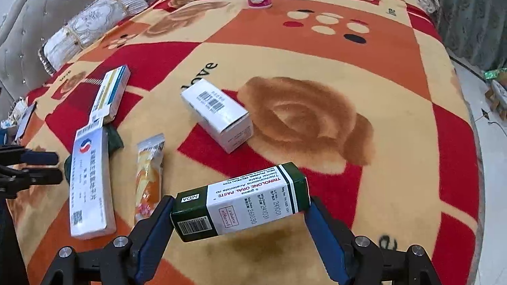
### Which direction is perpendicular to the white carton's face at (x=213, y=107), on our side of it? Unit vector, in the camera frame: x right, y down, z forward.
(-0.16, -0.56, -0.81)

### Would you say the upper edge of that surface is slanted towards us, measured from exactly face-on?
nope

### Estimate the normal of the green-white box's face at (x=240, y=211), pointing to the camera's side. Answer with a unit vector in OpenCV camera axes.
(0.14, 0.22, -0.96)

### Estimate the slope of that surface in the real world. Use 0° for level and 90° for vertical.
50 deg

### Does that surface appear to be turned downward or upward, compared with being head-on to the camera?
downward

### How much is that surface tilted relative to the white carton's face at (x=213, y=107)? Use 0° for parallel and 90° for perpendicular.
51 deg

